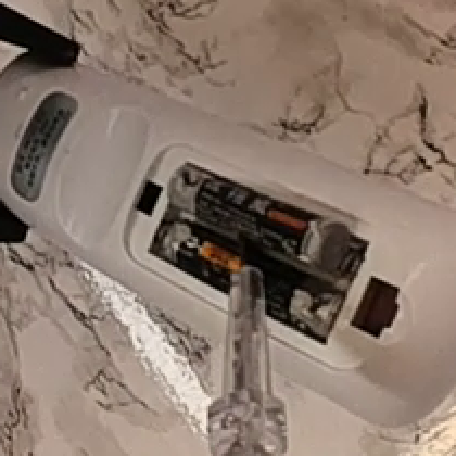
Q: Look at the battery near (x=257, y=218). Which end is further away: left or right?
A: left
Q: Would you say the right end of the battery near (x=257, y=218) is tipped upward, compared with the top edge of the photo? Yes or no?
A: no
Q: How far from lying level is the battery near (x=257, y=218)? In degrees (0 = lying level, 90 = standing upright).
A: 2°
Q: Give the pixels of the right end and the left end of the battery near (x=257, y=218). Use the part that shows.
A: (x=345, y=254) and (x=170, y=181)
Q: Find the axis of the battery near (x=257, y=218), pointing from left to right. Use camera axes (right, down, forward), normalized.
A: (0.81, 0.35, -0.47)
